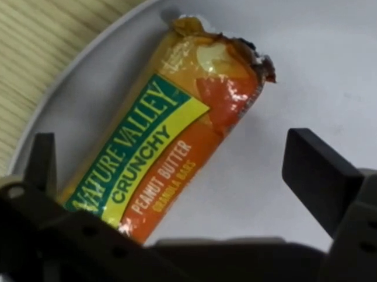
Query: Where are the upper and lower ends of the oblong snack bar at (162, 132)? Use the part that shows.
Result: (233, 32) and (93, 230)
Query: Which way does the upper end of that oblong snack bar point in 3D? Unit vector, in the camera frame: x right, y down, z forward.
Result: (0.58, -0.81, -0.11)
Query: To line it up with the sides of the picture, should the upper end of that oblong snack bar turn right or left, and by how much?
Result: Turn it left by 35 degrees
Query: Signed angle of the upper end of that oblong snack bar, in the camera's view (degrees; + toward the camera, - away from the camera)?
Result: 8
